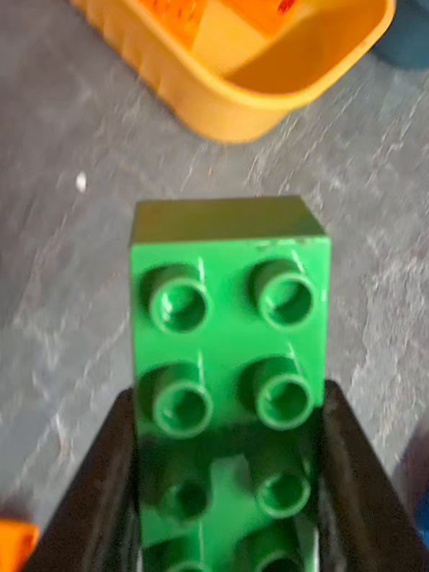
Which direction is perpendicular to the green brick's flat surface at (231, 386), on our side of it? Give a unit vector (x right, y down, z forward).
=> (0.07, 0.43, -0.90)
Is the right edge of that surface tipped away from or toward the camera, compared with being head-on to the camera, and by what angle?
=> 7° away from the camera
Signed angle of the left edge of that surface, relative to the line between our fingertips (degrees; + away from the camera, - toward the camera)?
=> -4
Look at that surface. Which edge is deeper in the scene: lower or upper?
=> the lower edge
